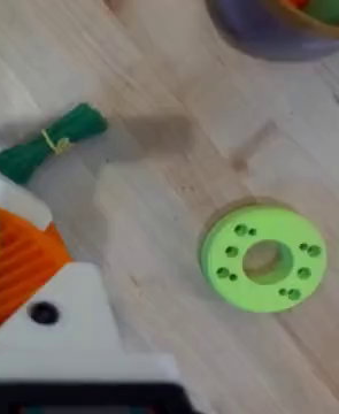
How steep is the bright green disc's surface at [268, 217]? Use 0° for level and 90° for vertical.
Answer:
1 degree
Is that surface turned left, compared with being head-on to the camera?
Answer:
No
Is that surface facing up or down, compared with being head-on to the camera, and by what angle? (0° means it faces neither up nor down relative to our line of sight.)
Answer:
Down by 12 degrees
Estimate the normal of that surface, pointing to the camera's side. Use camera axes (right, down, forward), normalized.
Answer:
[0.27, 0.17, -0.95]
